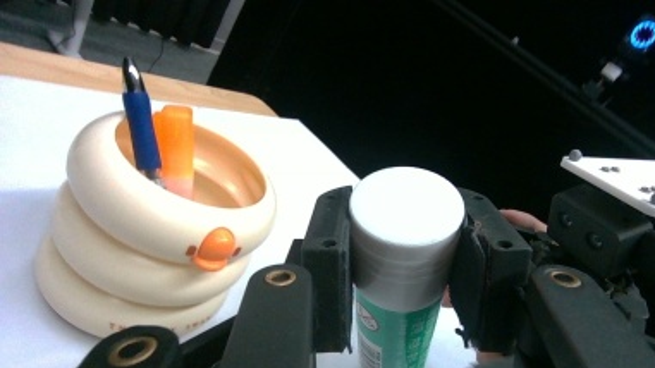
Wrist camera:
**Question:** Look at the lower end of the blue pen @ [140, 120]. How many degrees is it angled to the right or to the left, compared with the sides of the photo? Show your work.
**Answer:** Ends: lower [150, 178]; upper [128, 57]
Result: Right by 10 degrees.

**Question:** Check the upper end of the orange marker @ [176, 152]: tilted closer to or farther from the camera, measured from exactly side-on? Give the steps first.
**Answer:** Ends: upper [175, 105]; lower [177, 199]
Axis, lower to upper (right, down, forward): [0.11, -0.95, -0.29]
Result: Closer.

